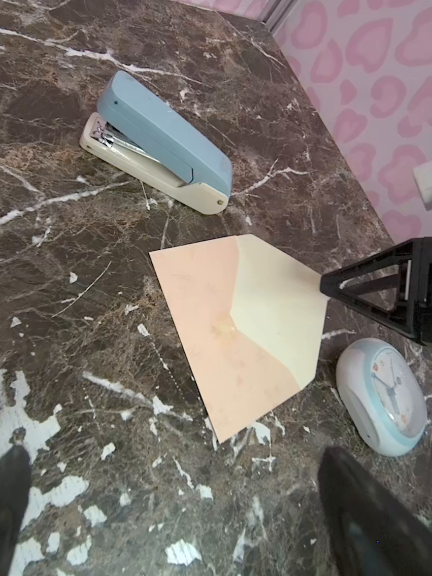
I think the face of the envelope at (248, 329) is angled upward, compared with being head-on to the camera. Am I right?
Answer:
yes
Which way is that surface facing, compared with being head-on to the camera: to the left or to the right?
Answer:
right
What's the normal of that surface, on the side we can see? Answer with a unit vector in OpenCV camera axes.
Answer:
x=0.56, y=-0.37, z=-0.74
